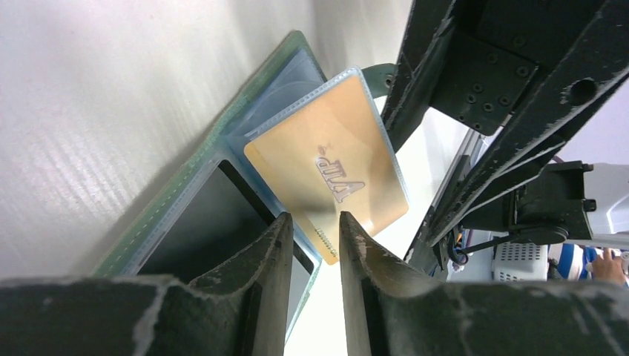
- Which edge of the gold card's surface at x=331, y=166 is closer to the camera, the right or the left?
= The left edge
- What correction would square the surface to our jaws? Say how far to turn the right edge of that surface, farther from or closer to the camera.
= Turn it closer to the camera by 21°
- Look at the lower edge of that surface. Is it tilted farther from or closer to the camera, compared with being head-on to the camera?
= Farther from the camera
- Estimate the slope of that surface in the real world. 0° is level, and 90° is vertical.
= 38°
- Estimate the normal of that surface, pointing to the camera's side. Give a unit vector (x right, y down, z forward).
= [0.36, 0.43, -0.83]
